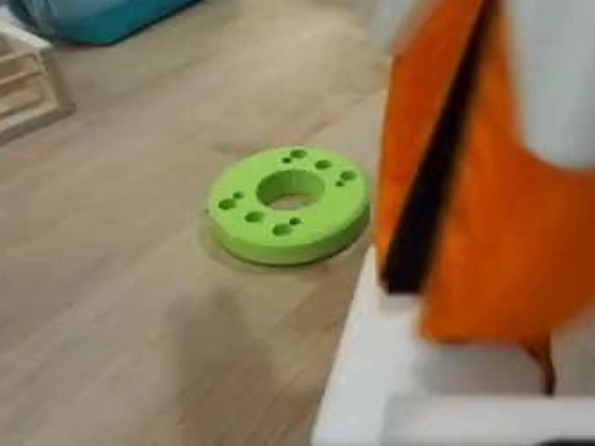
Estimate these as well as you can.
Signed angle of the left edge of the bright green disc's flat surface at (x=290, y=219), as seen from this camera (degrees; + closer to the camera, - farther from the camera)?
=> -8
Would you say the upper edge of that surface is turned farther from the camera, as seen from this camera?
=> Yes
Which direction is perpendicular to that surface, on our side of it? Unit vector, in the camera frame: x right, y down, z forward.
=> [-0.09, -0.72, -0.69]
